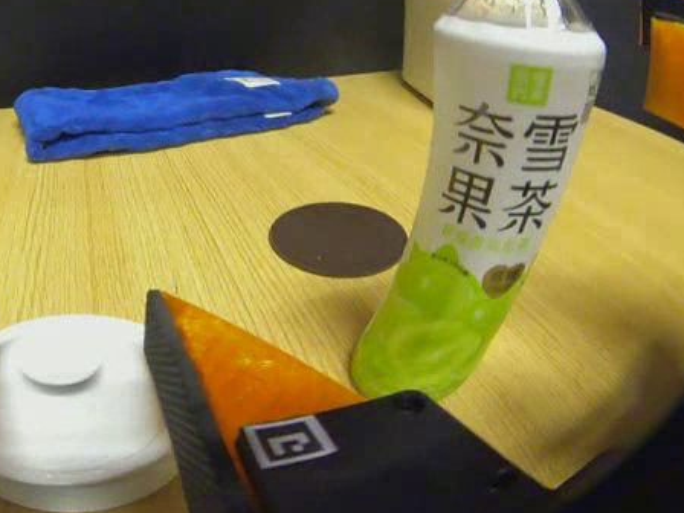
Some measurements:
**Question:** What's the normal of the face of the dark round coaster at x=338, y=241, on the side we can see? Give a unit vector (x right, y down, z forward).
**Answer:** (0.13, -0.77, -0.63)

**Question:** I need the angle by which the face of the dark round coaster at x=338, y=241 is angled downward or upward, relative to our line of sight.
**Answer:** 53° up

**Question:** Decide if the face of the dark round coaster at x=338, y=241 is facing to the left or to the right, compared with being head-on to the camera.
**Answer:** Right

